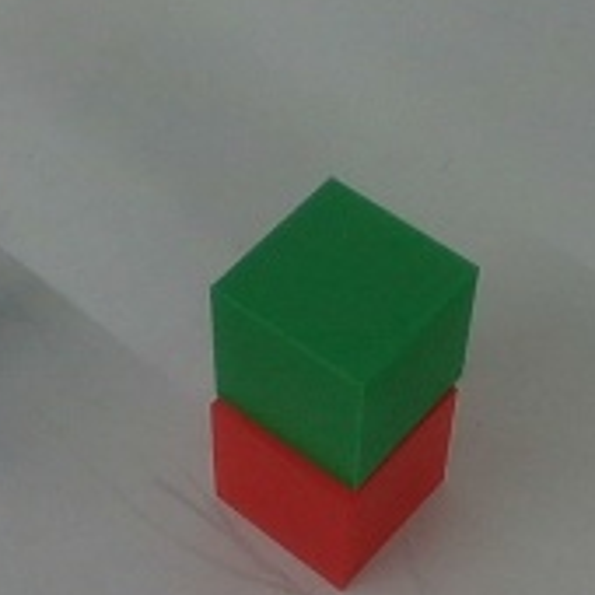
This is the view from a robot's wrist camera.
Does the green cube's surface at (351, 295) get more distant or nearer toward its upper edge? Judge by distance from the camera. More distant
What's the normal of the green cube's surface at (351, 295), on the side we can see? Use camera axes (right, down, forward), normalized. (-0.01, -0.57, -0.82)
